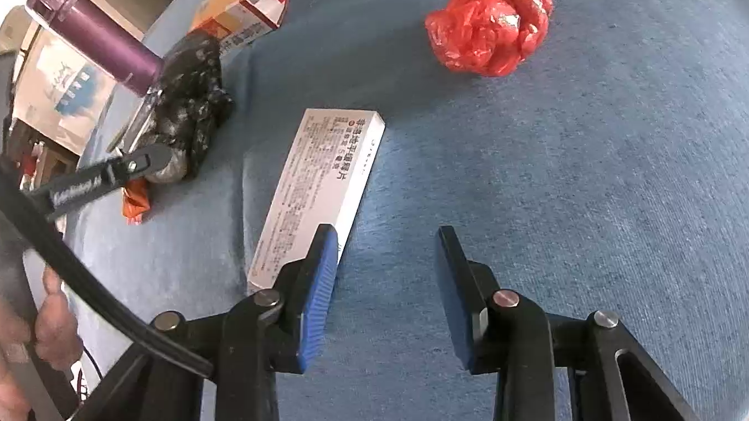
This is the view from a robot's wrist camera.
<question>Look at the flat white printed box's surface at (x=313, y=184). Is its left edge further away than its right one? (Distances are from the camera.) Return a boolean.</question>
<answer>true</answer>
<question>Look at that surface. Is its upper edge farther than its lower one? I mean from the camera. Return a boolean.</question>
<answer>true</answer>
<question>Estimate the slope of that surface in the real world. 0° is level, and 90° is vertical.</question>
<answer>2°</answer>
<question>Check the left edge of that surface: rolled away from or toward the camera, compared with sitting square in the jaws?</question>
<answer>away from the camera</answer>
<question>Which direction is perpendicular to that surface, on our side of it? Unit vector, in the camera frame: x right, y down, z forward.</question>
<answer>x=-0.39, y=-0.27, z=-0.88</answer>
